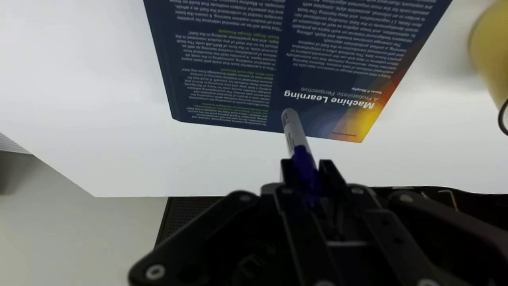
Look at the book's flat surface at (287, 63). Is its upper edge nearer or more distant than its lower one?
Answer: Nearer
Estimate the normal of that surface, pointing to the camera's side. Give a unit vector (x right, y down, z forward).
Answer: x=-0.10, y=0.81, z=-0.58
